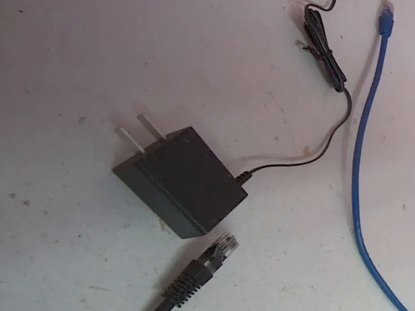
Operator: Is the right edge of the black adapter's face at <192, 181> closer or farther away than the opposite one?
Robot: farther away
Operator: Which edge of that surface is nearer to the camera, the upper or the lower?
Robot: lower
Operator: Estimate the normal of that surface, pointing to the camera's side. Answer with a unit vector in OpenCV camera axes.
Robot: (0.49, -0.18, -0.85)
